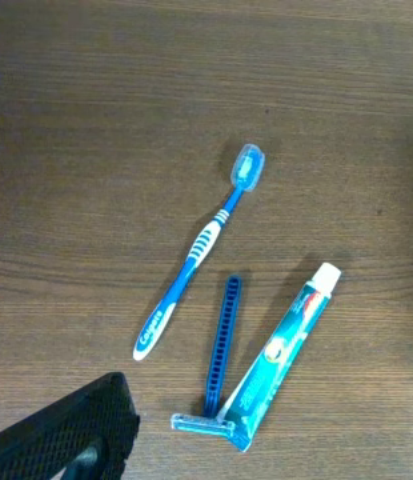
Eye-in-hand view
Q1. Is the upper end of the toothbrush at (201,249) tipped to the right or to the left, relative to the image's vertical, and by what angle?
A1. Right by 32°

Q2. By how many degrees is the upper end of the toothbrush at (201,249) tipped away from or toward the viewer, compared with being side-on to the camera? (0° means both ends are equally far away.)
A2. Away by 7°

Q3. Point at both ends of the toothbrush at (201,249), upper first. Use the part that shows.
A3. (263,150) and (134,358)

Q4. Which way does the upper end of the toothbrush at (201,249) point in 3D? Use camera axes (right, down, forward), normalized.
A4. x=0.51, y=-0.85, z=0.13

